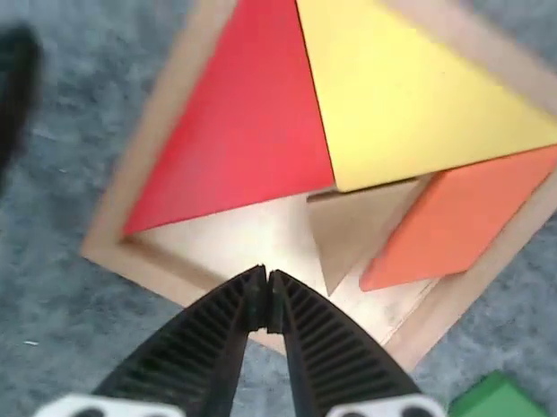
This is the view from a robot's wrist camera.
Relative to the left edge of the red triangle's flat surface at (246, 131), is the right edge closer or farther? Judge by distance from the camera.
closer

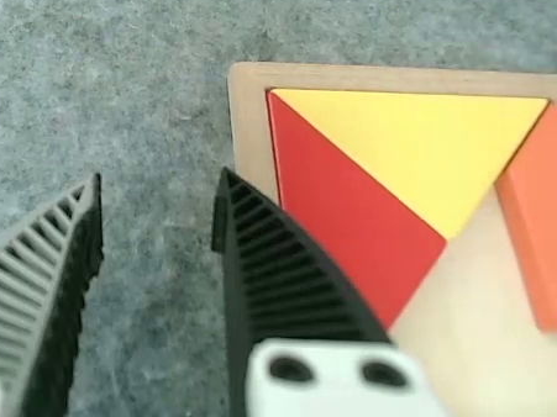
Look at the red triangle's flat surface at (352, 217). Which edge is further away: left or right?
the right edge

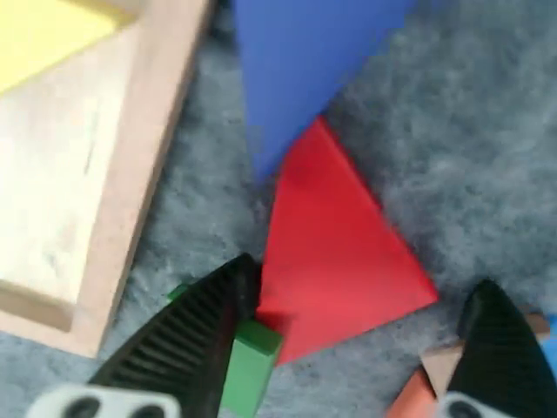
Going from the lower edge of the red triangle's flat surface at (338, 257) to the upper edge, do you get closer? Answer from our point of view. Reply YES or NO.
YES

